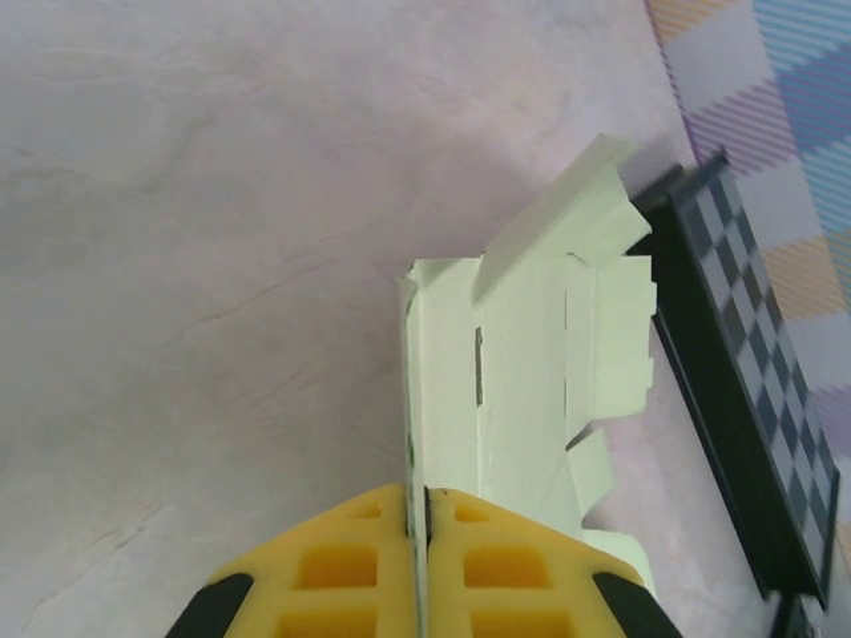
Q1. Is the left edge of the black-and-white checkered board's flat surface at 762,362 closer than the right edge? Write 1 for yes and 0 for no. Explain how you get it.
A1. Normal (right, down, forward): x=0.68, y=-0.20, z=-0.71
Result: 1

